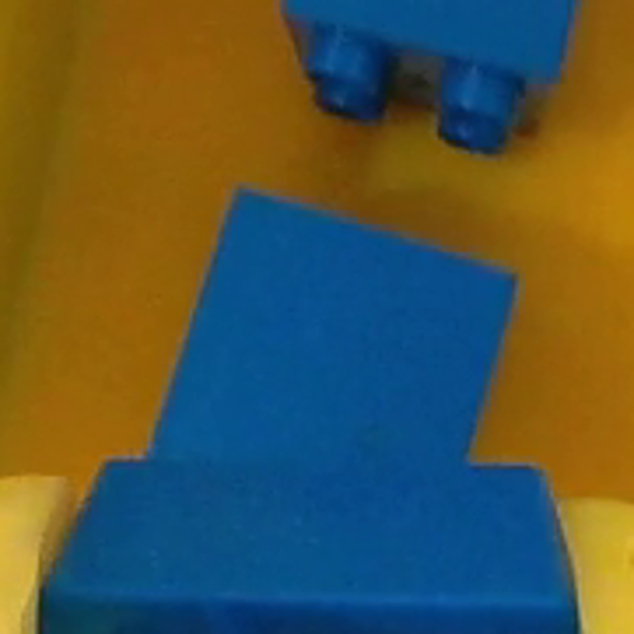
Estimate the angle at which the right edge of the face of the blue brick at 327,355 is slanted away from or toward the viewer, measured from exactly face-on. Toward the viewer by 2°.
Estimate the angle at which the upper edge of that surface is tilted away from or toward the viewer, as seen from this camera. Away from the viewer by 4°.
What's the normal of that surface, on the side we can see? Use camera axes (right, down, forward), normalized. x=-0.04, y=-0.10, z=-0.99
